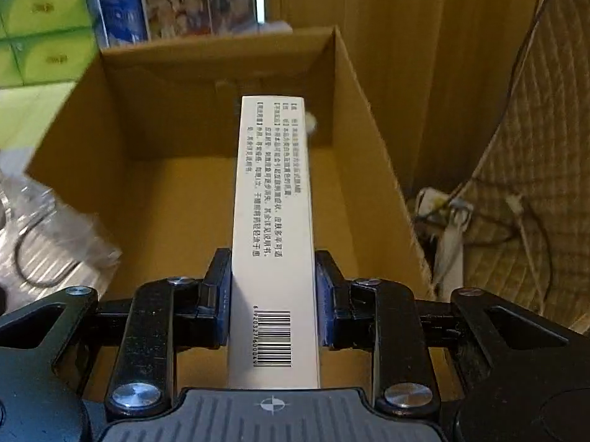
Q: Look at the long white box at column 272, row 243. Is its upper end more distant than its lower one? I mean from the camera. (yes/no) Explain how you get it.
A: Ends: upper column 268, row 96; lower column 276, row 389
Axis, lower to upper (right, down, forward): (-0.05, -0.83, 0.56)
Result: yes
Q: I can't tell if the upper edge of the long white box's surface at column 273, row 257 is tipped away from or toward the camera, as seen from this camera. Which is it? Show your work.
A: Normal (right, down, forward): (0.04, -0.57, -0.82)
Result: away
